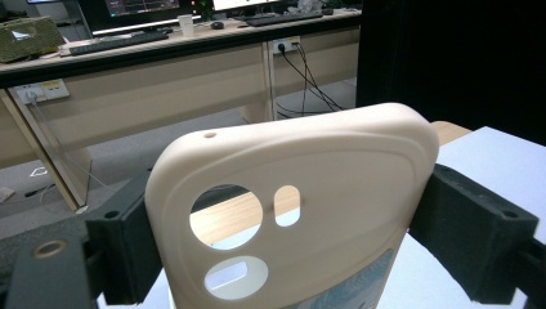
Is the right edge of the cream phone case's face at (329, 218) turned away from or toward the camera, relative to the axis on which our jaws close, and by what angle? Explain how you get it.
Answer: Normal (right, down, forward): x=0.21, y=0.40, z=-0.89
Line between the fingertips: x=1.00, y=0.00, z=0.00
Result: 12 degrees away
